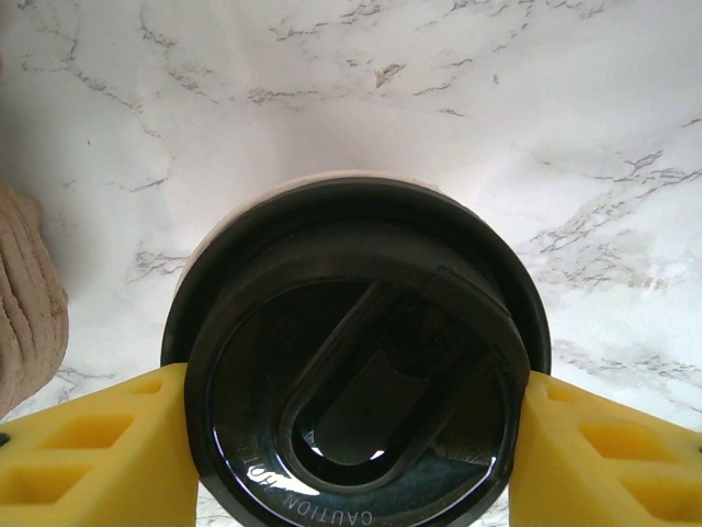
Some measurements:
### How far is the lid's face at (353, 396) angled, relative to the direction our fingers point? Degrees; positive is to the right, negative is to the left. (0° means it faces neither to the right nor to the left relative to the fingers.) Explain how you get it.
Normal (right, down, forward): (-0.02, 0.26, -0.97)
Fingers: (0.02, -0.50, 0.87)
Result: -1

